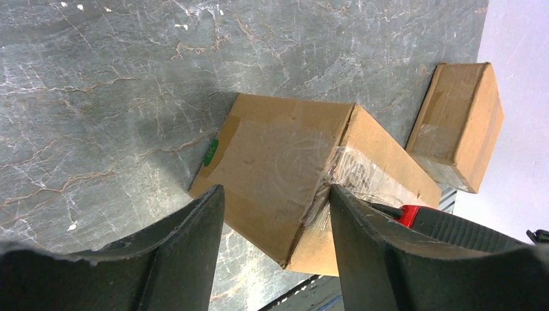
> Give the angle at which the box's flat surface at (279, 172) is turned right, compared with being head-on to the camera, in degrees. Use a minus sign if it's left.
-42
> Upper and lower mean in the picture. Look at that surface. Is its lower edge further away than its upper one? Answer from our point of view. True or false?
false
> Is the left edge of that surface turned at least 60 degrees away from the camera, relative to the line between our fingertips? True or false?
false
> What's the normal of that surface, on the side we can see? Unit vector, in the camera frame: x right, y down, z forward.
x=-0.64, y=-0.39, z=-0.67
